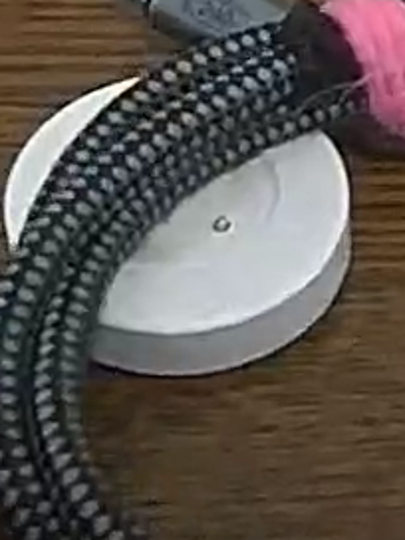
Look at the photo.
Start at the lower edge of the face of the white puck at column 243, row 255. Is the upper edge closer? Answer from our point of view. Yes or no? no
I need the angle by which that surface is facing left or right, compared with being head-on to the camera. 0°
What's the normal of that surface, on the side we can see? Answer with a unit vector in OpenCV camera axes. x=-0.02, y=-0.54, z=-0.84
